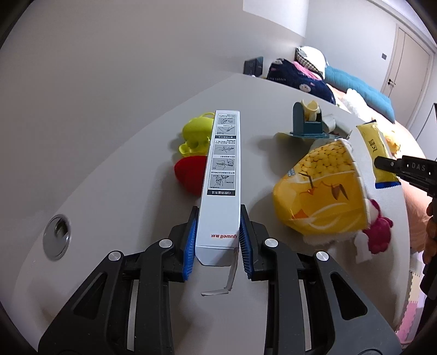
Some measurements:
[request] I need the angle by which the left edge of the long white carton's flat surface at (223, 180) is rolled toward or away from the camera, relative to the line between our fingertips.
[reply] away by 3°
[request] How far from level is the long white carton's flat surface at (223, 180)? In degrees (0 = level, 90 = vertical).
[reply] 4°
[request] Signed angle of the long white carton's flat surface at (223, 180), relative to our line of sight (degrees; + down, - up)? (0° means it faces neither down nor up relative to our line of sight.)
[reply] -35
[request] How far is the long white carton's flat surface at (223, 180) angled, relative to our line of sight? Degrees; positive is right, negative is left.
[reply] -1
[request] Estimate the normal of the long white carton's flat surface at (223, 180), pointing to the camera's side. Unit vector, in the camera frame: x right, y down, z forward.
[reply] x=-0.04, y=-0.58, z=-0.81
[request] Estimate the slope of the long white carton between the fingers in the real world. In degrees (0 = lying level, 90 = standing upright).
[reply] 5°
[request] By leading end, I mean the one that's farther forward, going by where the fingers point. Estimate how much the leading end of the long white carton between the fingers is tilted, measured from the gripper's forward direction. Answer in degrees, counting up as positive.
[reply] 40
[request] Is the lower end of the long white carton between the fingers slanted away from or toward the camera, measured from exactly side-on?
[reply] toward
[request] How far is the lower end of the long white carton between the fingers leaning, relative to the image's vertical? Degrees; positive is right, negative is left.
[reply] -5
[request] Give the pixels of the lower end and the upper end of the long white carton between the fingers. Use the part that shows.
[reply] (213, 280) and (228, 109)
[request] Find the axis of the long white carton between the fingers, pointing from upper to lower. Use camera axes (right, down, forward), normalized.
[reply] x=-0.09, y=0.83, z=-0.55
